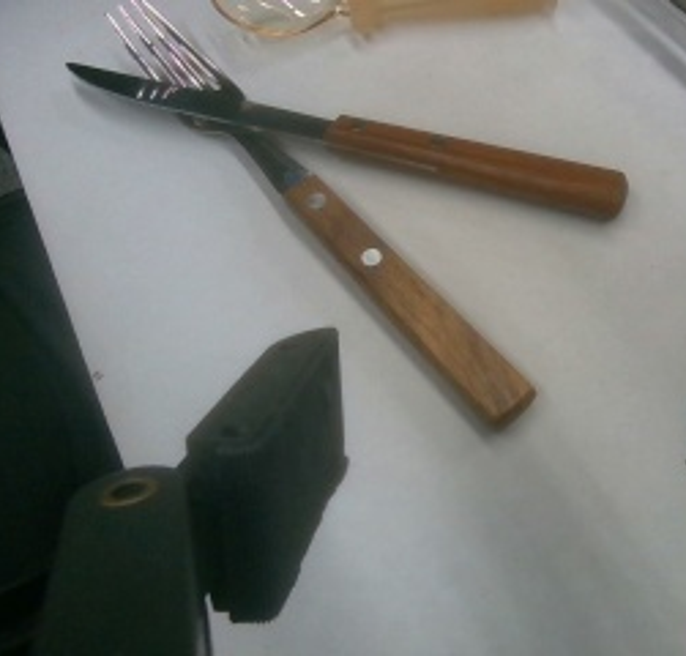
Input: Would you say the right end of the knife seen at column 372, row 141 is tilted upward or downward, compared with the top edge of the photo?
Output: Down
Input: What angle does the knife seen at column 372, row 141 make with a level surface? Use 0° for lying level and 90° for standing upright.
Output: 1 degree
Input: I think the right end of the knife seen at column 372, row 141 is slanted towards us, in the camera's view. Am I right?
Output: Yes
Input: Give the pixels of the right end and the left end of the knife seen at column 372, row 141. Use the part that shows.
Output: column 625, row 200 and column 69, row 73
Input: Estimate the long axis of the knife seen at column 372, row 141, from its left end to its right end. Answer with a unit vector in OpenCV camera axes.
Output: x=0.90, y=0.27, z=-0.35
